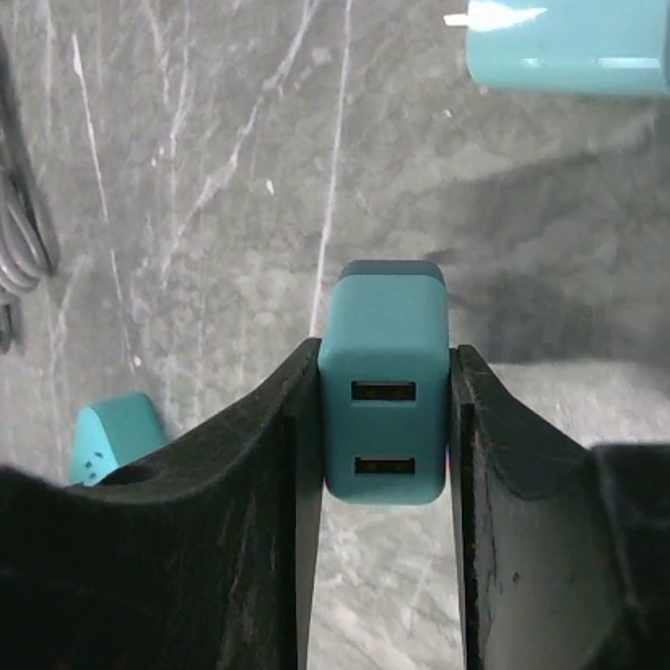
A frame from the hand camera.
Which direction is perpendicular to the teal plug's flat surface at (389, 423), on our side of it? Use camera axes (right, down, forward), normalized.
x=-0.12, y=0.42, z=-0.90
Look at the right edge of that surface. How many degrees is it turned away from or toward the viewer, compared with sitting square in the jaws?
0°
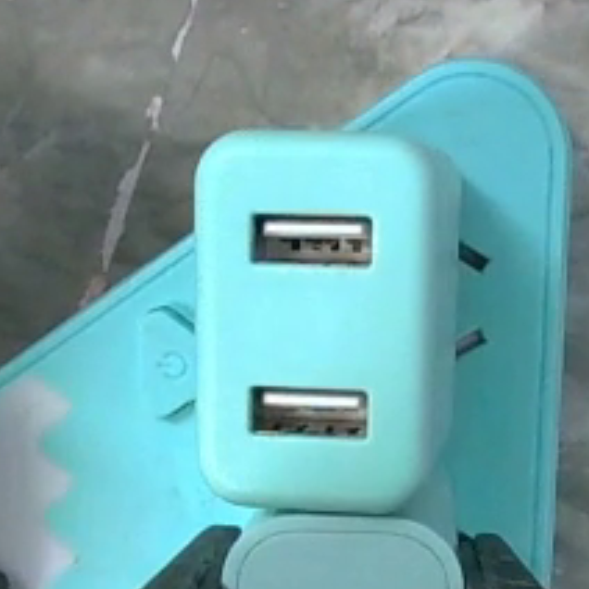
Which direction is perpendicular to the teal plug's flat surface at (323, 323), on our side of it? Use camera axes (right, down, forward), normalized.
x=-0.17, y=0.06, z=-0.98
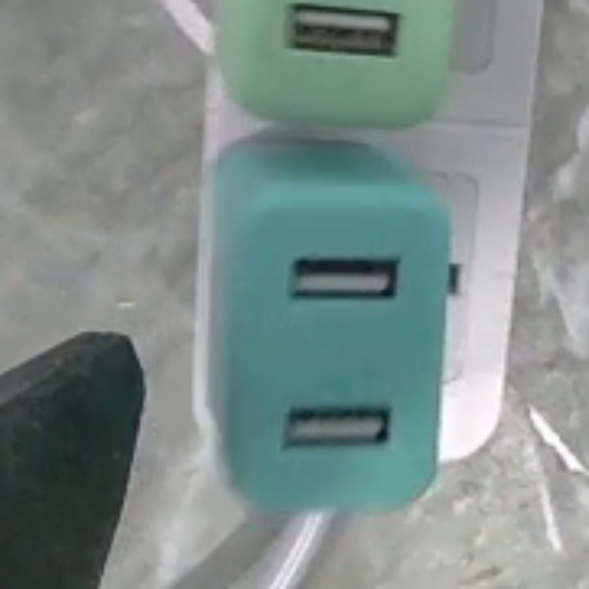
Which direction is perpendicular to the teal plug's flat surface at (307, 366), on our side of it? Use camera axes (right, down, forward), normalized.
x=0.10, y=0.23, z=-0.97
